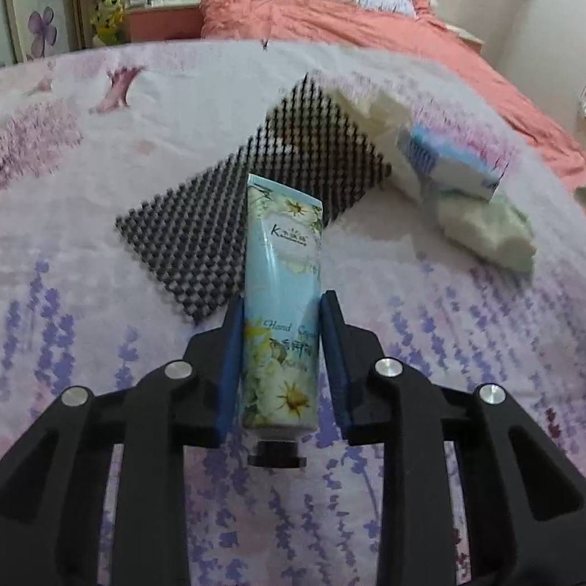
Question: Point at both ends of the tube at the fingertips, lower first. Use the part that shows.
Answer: [279, 467] and [283, 175]

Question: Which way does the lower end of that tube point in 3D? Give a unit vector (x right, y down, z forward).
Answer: [0.00, 0.91, -0.41]

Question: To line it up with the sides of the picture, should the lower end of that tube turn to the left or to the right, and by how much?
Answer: turn it 1° to the right

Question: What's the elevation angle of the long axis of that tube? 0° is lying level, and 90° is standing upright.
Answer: 7°

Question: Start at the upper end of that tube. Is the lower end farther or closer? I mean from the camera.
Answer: closer

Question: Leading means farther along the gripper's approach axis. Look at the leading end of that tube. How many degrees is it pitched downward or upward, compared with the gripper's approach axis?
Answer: 39° upward

